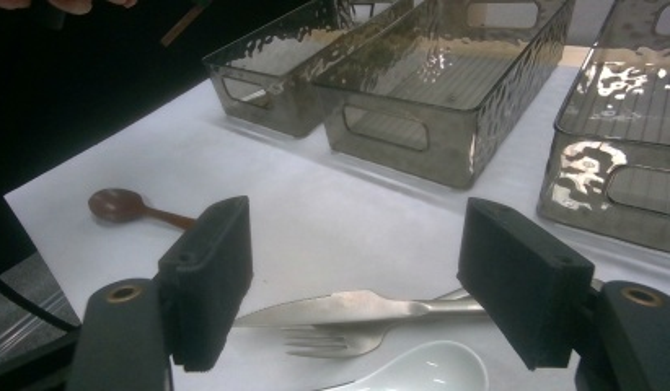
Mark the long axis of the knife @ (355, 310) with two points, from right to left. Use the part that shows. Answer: (483, 303) and (234, 316)
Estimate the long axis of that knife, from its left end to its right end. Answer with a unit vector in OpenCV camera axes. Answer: x=0.99, y=-0.09, z=-0.09
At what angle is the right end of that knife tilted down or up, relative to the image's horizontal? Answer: 3° up
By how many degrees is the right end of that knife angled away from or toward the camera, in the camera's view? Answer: 4° toward
